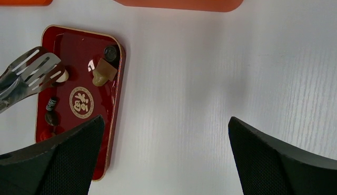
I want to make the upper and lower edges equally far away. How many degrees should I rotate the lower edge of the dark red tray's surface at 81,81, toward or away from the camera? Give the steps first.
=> Normal (right, down, forward): x=-0.40, y=0.11, z=-0.91
Result: Turn it 4° toward the camera
